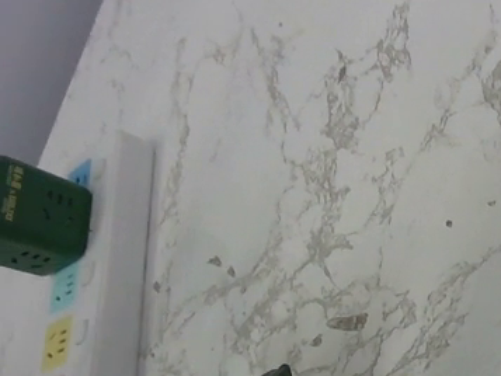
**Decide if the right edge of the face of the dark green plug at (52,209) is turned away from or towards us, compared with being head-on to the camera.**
away from us

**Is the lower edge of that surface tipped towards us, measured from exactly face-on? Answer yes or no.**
yes

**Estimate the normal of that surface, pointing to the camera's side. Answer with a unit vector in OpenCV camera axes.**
(0.69, -0.33, -0.64)

